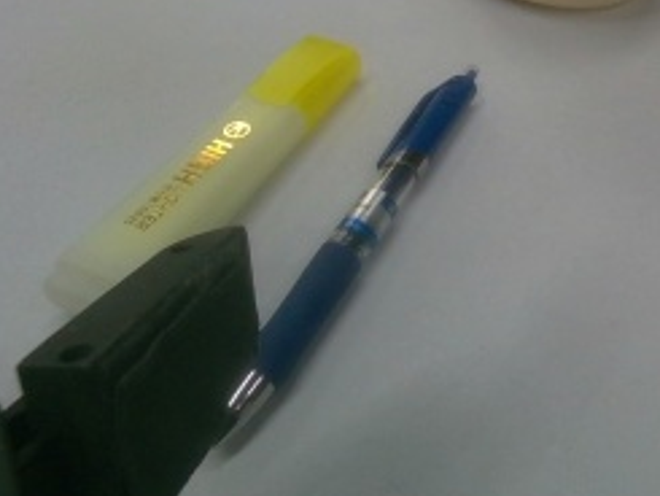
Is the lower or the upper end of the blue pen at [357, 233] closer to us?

Lower.

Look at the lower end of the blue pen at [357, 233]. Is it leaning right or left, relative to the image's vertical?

Left.

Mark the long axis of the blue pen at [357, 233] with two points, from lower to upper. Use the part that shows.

[238, 415] and [468, 66]

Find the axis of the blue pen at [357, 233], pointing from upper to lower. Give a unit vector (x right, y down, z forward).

x=-0.48, y=0.71, z=-0.52

